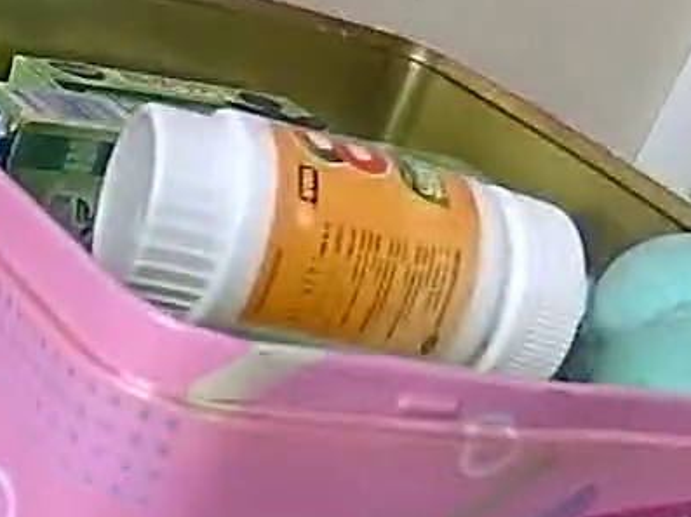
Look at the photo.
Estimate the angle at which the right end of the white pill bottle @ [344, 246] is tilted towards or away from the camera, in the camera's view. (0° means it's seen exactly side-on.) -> away by 23°
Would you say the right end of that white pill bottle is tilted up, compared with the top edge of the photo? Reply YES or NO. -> NO
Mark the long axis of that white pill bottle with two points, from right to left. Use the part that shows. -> [585, 310] and [101, 191]
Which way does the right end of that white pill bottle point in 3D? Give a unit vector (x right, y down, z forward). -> x=0.90, y=0.21, z=0.38
